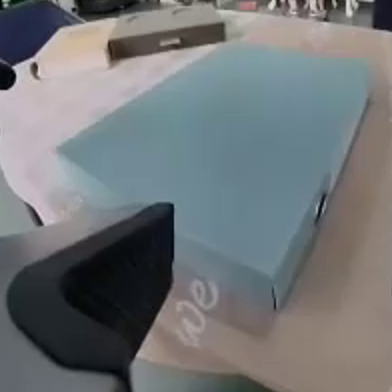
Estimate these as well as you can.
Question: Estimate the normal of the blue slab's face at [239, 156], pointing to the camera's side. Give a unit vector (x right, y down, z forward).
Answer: [-0.17, -0.65, -0.74]

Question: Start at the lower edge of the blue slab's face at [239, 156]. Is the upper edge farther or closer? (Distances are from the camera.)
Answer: farther

